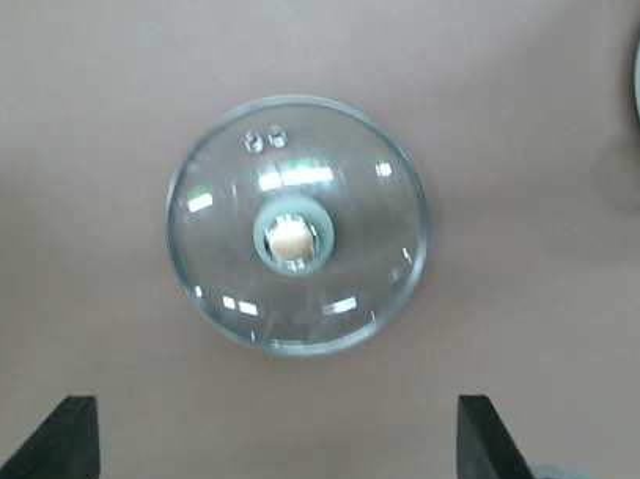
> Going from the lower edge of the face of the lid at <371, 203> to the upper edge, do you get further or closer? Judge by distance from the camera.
Closer
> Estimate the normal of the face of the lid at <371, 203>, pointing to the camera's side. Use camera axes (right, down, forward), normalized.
x=-0.01, y=0.23, z=-0.97
